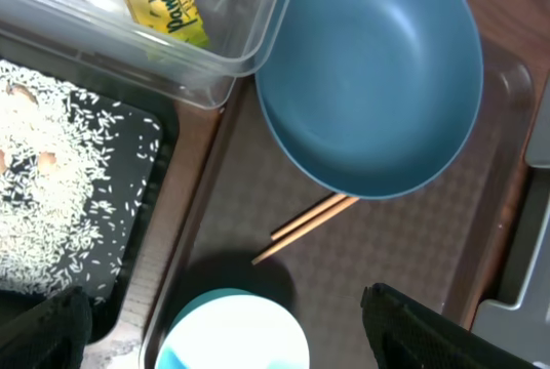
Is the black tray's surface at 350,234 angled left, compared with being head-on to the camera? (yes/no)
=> no
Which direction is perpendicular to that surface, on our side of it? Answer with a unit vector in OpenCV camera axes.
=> [0.35, 0.05, -0.93]
